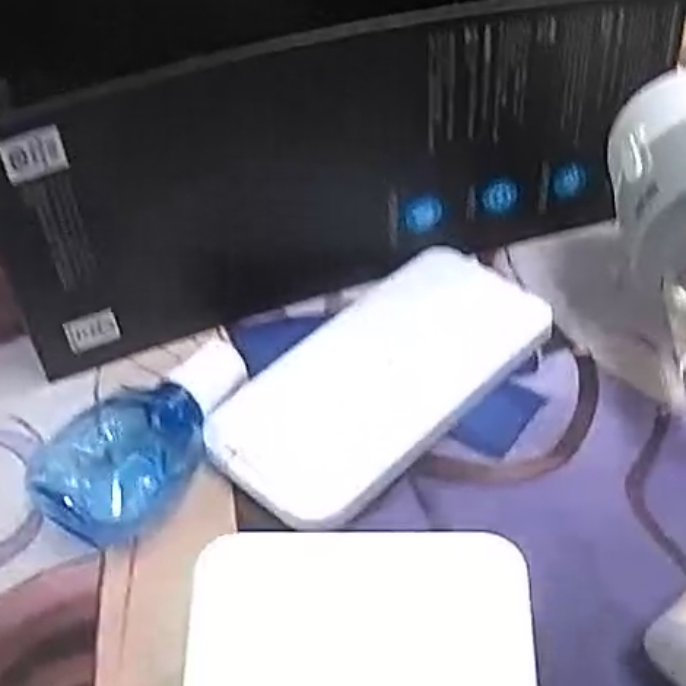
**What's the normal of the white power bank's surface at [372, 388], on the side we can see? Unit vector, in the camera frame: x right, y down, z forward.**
x=-0.04, y=-0.70, z=-0.72

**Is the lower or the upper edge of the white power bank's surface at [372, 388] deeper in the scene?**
Upper

